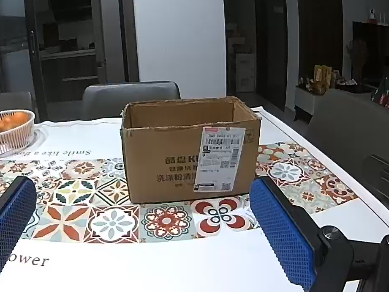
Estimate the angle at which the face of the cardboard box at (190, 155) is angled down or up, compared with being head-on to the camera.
29 degrees down
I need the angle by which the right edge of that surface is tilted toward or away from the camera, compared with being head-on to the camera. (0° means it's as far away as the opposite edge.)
10 degrees away
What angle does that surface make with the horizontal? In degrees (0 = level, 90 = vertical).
90 degrees
